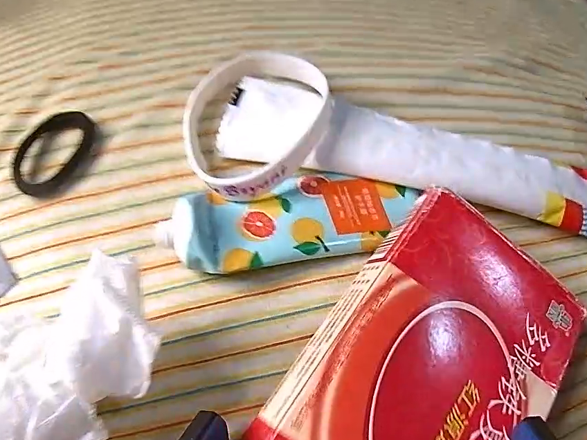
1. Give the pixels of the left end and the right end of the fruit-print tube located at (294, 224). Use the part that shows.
(169, 250) and (421, 203)
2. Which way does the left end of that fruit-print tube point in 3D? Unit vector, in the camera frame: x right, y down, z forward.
[-0.94, 0.17, -0.31]
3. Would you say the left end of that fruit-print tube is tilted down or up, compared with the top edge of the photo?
Down.
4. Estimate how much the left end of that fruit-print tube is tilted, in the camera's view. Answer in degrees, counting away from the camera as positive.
-20
